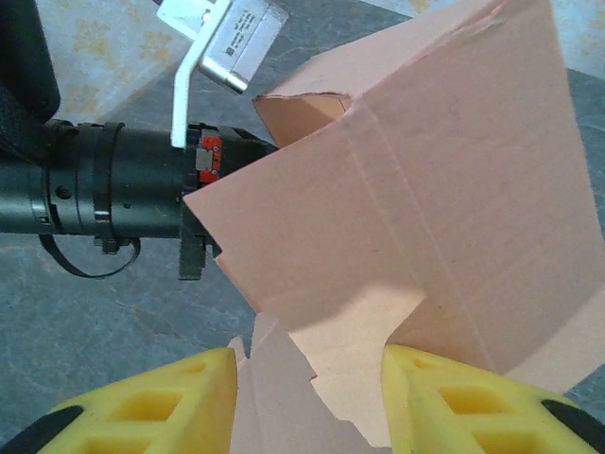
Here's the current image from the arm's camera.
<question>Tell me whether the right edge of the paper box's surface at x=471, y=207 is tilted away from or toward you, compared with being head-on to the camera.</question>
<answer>Away.</answer>
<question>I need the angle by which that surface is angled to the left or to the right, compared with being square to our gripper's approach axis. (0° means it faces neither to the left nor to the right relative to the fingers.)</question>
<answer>10 degrees right.</answer>
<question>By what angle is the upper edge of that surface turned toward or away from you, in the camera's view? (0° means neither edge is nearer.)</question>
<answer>17 degrees toward.</answer>
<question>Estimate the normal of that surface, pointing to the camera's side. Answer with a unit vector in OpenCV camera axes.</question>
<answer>[0.17, 0.29, -0.94]</answer>
